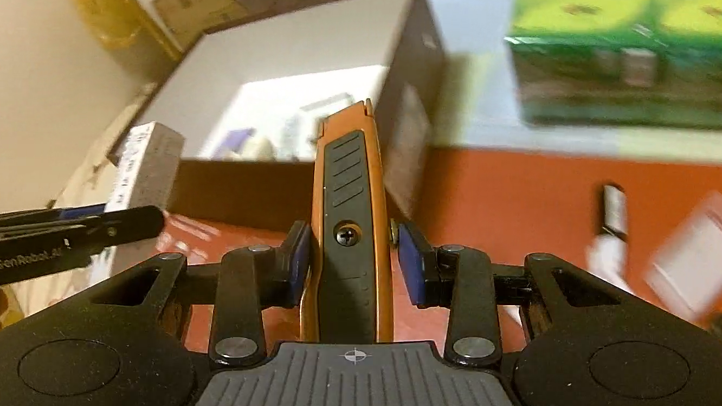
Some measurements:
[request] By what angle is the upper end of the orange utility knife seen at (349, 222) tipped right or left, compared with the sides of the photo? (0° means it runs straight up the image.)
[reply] 1° right.
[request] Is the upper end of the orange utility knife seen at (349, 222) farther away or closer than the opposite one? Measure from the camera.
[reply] Farther away.
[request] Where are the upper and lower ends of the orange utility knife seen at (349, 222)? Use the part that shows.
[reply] (352, 99) and (347, 344)
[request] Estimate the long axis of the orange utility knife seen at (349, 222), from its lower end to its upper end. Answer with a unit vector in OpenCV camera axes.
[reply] x=0.00, y=-0.79, z=0.62
